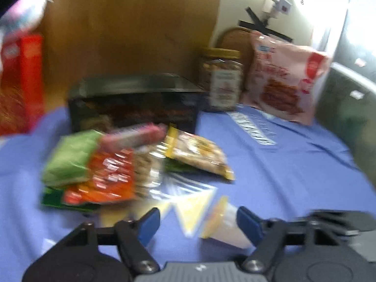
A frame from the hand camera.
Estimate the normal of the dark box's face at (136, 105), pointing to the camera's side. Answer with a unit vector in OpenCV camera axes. [0.35, 0.48, -0.80]
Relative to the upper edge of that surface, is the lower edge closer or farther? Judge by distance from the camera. farther
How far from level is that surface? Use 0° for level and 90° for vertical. 82°
